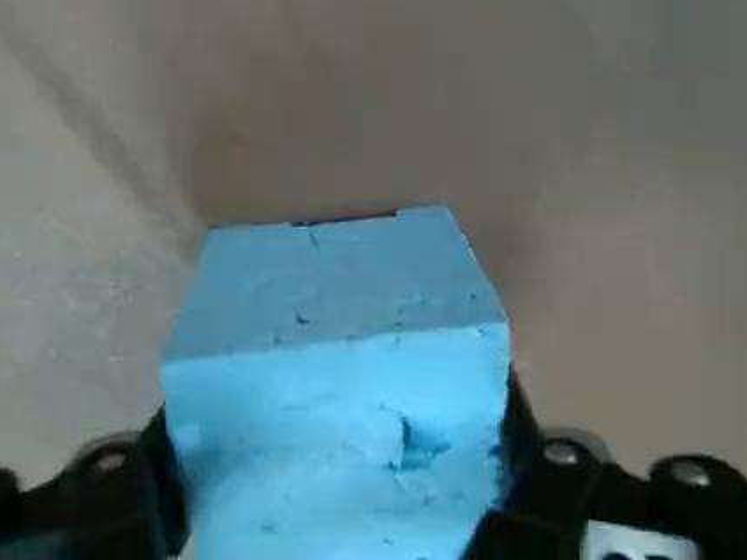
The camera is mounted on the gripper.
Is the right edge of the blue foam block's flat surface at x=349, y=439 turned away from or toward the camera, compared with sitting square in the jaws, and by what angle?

5° away from the camera

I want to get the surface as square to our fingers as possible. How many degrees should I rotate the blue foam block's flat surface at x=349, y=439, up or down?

turn it 2° up

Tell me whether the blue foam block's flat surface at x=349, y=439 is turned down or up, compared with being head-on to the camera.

down

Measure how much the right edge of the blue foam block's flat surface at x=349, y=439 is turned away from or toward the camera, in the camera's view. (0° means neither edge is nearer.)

2° away from the camera

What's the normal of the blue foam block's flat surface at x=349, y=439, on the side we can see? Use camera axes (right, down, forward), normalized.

[0.06, 0.35, -0.93]

